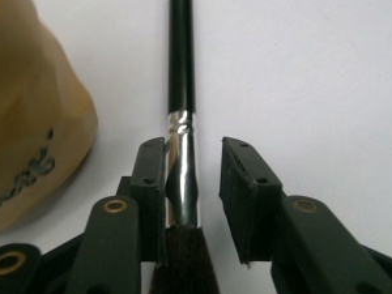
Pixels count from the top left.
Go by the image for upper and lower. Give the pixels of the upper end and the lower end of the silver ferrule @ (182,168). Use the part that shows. (183,111) and (182,226)
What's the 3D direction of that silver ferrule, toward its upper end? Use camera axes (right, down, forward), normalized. (-0.01, -0.93, 0.36)
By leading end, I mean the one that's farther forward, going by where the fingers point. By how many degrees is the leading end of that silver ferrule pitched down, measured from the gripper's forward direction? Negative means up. -51
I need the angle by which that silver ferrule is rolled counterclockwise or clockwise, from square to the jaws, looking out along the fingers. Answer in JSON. {"direction": "clockwise", "degrees": 2}
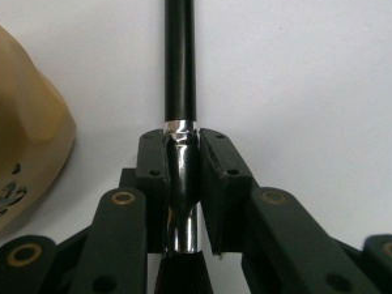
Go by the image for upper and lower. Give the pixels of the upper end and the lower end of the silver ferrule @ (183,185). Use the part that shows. (183,120) and (184,254)
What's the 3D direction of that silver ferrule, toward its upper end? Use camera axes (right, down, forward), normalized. (-0.01, -1.00, 0.06)
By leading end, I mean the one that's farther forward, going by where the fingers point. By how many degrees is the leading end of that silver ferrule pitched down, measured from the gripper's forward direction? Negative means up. -67
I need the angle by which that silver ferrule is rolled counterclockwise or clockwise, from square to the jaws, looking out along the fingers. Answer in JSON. {"direction": "none", "degrees": 0}
